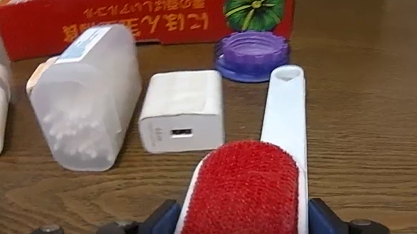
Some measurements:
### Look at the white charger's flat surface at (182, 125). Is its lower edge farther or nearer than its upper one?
Farther

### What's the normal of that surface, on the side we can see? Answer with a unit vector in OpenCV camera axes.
[-0.01, 0.51, -0.86]

